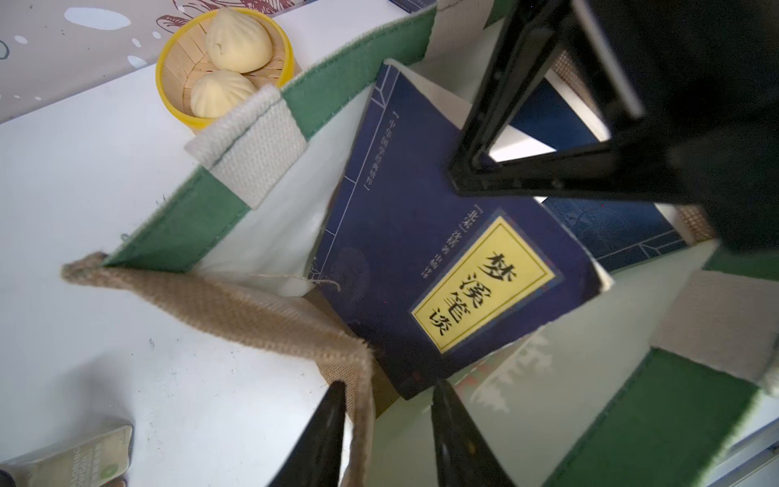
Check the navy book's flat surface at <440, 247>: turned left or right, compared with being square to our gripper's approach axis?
Left

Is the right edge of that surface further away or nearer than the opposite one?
Nearer

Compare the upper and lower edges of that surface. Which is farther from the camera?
The lower edge

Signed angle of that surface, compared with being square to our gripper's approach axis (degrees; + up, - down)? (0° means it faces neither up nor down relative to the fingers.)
0

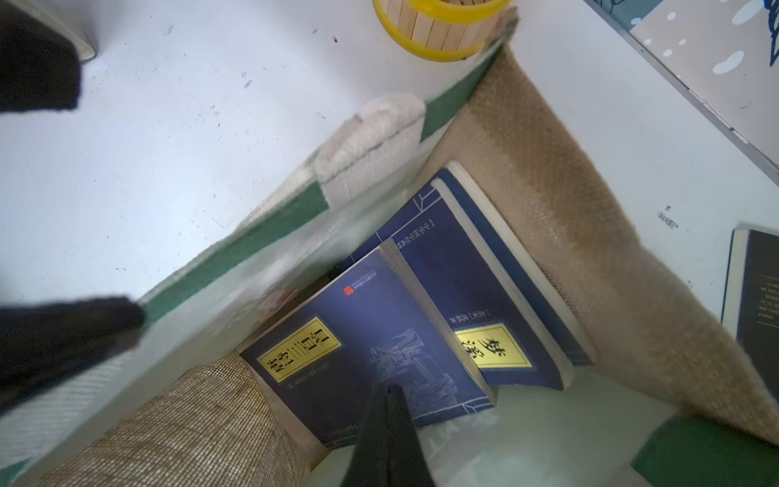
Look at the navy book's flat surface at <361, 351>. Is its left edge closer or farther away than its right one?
Farther away

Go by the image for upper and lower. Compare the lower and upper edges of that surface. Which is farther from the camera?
The lower edge

